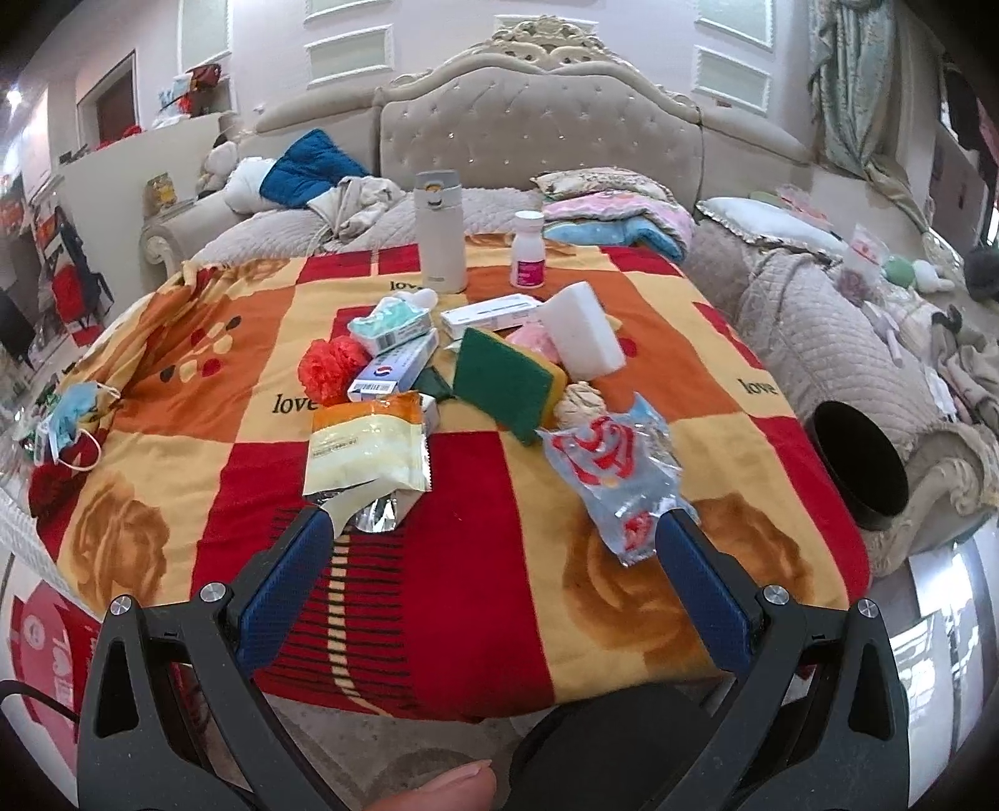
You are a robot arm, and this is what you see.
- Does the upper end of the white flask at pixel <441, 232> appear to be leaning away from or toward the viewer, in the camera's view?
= Toward the viewer
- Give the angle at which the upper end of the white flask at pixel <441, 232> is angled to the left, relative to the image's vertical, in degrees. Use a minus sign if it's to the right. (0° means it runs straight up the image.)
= 3
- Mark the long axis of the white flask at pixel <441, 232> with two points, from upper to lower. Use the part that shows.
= <438, 169> and <445, 295>
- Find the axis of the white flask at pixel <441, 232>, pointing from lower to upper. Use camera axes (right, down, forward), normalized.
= (0.02, -0.71, -0.71)
